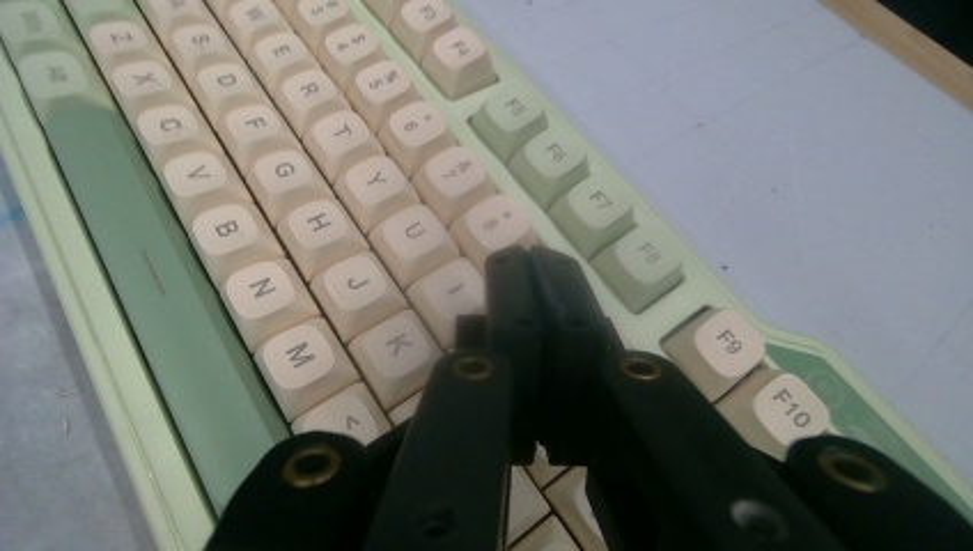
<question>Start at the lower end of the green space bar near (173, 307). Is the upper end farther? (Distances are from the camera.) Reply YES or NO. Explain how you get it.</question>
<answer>Ends: upper (72, 102); lower (261, 486)
Axis, lower to upper (right, down, forward): x=-0.58, y=-0.75, z=0.31
Result: YES</answer>
